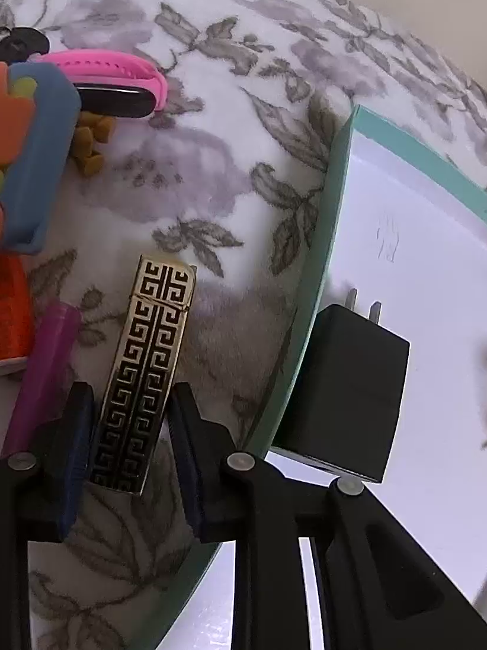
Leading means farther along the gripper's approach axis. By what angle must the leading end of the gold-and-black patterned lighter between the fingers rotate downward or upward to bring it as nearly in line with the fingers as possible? turn it down by 61 degrees
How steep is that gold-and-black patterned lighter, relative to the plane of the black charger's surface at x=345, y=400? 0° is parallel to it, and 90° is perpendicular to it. 6 degrees
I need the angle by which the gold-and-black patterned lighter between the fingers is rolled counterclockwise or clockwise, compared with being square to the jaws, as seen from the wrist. CW by 16 degrees
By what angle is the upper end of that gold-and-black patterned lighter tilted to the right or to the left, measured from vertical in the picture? right by 14 degrees
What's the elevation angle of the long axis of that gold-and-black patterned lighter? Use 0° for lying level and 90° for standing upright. 1 degree
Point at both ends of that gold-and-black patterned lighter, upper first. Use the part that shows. x=170, y=256 and x=112, y=490
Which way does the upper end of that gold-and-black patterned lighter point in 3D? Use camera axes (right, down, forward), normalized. (0.17, -0.96, 0.23)
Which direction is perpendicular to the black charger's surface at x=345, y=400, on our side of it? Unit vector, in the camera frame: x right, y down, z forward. (0.29, -0.28, -0.91)
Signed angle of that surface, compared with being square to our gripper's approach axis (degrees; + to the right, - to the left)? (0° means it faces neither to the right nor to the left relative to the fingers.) -1
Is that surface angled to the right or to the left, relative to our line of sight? right
